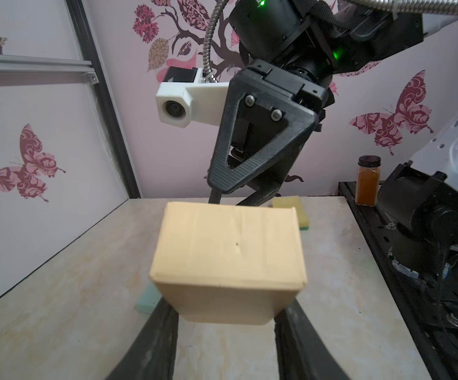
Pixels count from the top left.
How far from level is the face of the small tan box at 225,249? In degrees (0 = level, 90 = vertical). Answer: 32 degrees
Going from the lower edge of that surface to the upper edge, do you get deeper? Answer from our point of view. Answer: Yes
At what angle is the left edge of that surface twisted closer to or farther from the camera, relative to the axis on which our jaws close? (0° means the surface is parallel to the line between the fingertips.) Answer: Farther by 1 degree
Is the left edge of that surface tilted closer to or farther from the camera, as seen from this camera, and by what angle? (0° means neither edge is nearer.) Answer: 0 degrees
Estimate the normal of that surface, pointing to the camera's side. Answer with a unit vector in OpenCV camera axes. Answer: x=0.00, y=-0.57, z=-0.82
